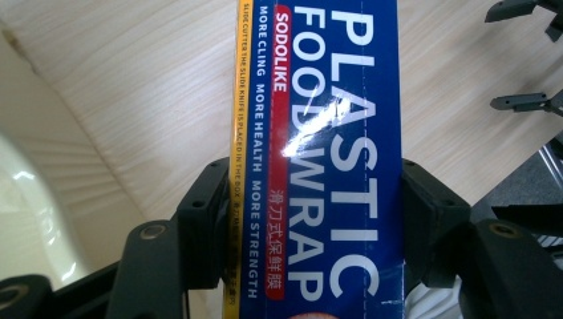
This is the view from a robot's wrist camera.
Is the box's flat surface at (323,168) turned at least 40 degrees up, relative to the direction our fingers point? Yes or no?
no

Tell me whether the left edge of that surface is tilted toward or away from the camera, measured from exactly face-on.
toward the camera

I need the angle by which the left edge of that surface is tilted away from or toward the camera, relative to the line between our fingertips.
5 degrees toward the camera

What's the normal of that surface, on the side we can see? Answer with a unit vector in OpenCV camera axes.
x=0.09, y=-0.16, z=-0.98

